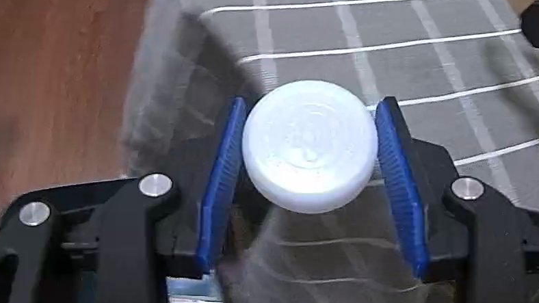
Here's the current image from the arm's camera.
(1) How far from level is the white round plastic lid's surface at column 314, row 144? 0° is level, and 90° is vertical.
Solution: 11 degrees.
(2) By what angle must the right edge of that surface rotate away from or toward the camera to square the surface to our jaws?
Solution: Turn it away from the camera by 3 degrees.
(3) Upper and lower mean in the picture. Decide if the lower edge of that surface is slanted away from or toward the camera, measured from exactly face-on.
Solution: Toward.
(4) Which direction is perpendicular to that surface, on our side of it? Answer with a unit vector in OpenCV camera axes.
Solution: (-0.12, -0.32, -0.94)
